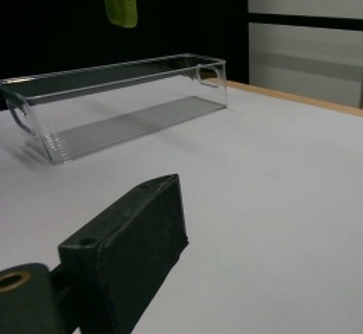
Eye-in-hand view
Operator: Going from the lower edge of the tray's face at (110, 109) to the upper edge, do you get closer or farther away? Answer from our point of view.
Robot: Closer
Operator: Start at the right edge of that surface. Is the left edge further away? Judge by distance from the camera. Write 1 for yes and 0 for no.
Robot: 0
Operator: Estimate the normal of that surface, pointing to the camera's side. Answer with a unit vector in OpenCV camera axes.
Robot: x=0.60, y=0.40, z=-0.69
